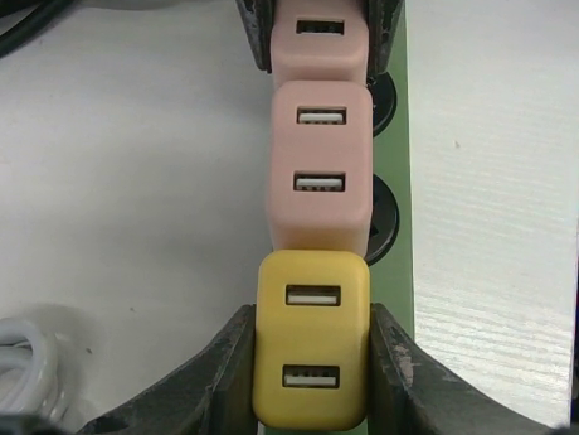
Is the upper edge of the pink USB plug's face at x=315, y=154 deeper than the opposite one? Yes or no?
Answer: yes
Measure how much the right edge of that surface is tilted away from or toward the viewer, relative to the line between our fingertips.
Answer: away by 1°
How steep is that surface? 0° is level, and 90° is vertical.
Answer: 2°
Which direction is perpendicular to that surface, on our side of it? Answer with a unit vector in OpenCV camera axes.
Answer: (-0.03, -0.35, -0.94)
